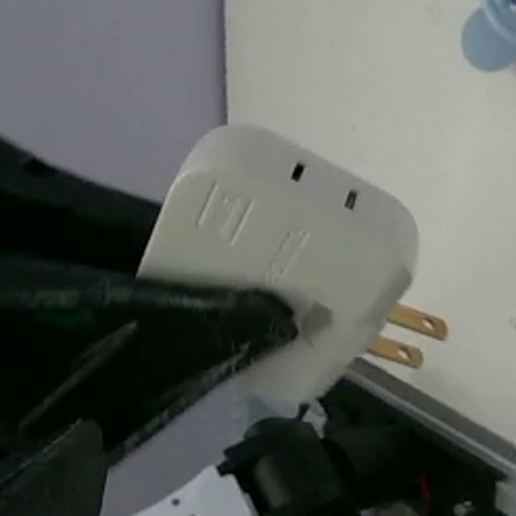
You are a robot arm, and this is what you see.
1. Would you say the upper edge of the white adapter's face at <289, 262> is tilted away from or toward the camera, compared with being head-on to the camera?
Toward the camera.
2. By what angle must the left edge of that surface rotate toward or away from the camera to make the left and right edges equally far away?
Turn it toward the camera by 15 deg.
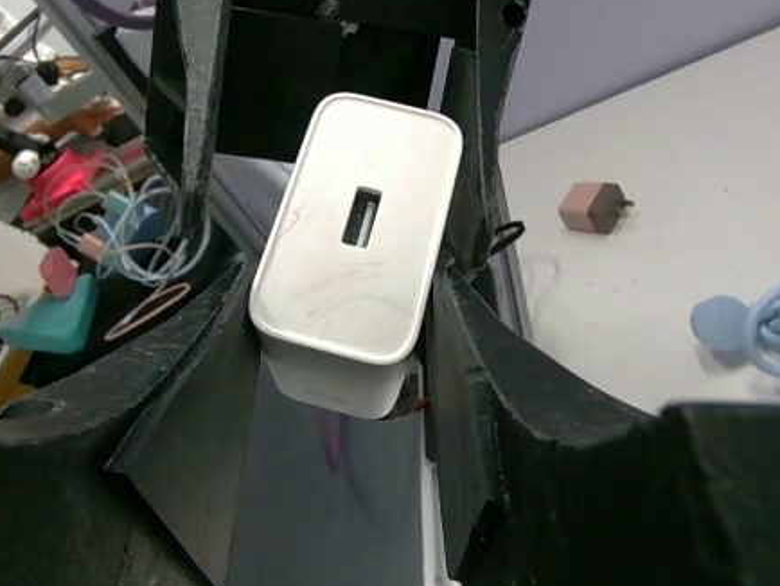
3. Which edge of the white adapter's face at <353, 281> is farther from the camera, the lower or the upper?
The upper edge.
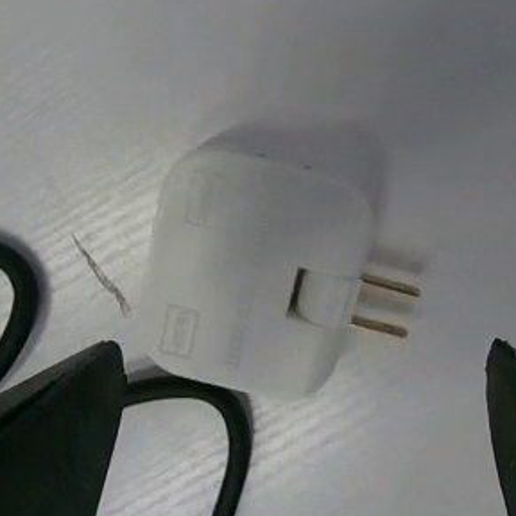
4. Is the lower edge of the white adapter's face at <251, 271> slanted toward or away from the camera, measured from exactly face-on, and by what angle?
Away from the camera by 14 deg.
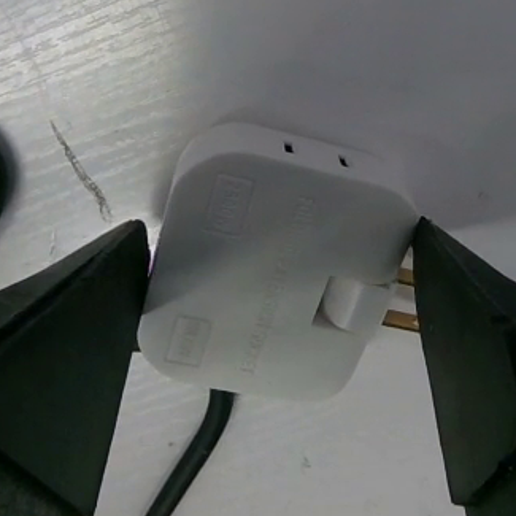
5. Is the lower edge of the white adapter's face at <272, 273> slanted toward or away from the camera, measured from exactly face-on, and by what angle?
Away from the camera by 30 deg.
